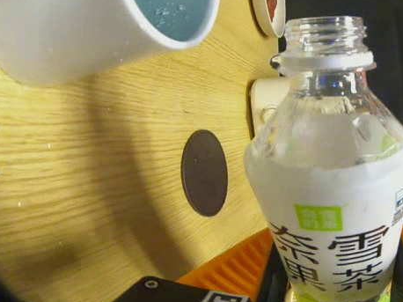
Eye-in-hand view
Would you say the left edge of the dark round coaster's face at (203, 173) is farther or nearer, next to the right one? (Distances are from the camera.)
nearer
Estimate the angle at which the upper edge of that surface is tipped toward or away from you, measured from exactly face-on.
3° away from me
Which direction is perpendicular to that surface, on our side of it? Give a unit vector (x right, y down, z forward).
x=0.87, y=-0.05, z=-0.49
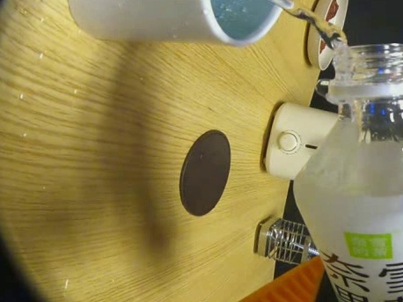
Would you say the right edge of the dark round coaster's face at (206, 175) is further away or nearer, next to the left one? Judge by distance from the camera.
further away
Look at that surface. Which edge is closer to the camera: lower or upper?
the upper edge
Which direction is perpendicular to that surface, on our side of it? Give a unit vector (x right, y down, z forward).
x=0.82, y=0.24, z=-0.51
